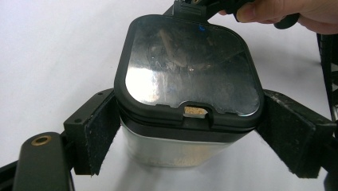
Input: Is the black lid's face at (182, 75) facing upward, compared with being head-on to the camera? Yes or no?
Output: Yes
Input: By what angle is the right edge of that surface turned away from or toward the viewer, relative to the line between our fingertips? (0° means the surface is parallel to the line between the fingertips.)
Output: Away from the viewer by 8 deg
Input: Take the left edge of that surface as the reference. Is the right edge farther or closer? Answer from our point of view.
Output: Farther
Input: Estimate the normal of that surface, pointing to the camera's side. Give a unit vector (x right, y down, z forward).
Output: (0.15, -0.49, -0.86)
